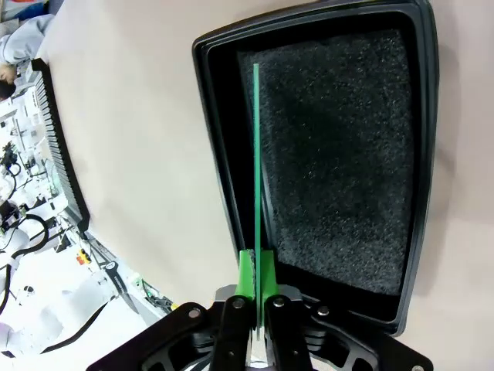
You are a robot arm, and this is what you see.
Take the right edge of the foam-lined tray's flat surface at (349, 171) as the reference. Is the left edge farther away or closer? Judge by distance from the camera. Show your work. Normal (right, down, forward): x=-0.65, y=0.37, z=-0.66
Result: farther away
